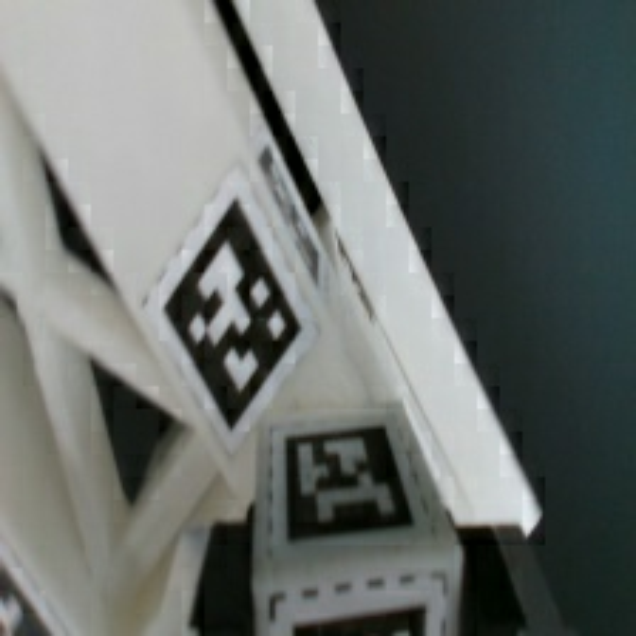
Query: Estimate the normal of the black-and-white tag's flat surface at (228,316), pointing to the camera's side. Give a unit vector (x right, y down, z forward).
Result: x=0.04, y=0.29, z=-0.96
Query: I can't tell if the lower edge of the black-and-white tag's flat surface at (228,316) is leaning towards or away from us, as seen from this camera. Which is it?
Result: away
